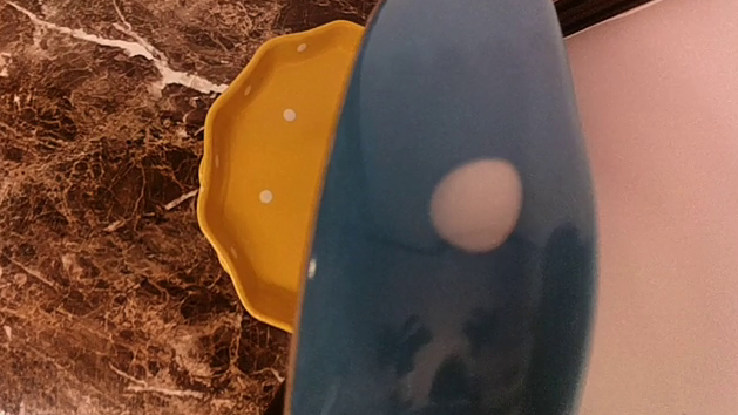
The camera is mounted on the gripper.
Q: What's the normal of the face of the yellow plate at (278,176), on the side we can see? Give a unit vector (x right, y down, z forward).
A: [0.48, -0.04, -0.87]
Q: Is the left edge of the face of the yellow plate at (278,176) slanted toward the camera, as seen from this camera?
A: yes
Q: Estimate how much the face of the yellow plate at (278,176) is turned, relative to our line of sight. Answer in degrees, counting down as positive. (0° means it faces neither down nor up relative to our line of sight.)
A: -7
